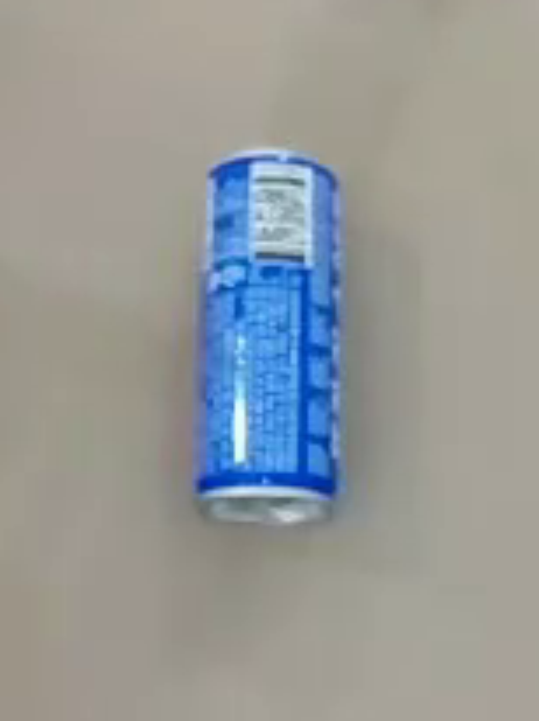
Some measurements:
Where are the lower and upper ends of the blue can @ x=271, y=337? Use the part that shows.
x=267, y=522 and x=273, y=151
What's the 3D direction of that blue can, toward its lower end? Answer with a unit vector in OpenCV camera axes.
(-0.02, 0.97, -0.24)
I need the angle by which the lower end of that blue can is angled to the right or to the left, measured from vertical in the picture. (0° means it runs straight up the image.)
to the left by 1 deg
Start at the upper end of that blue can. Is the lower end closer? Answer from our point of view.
yes
